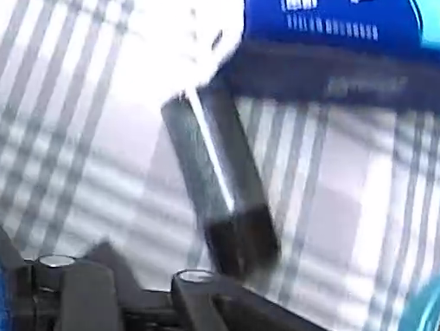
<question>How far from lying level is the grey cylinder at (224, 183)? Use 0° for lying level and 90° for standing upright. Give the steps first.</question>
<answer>Ends: upper (195, 89); lower (250, 278)
Axis, lower to upper (right, down, forward): x=-0.31, y=-0.94, z=0.12
Up: x=0.33, y=-0.23, z=-0.92
Result: 0°</answer>
